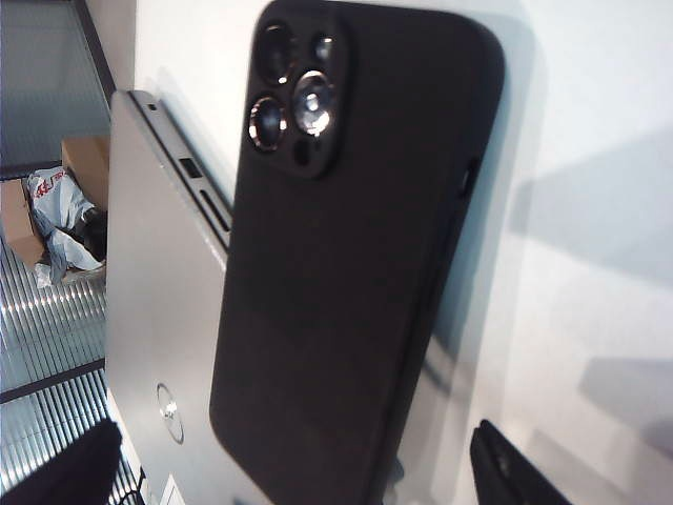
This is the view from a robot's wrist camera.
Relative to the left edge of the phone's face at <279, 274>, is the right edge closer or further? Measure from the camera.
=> closer
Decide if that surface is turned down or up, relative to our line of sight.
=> down
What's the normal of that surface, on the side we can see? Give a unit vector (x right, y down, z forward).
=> [-0.68, 0.14, -0.71]
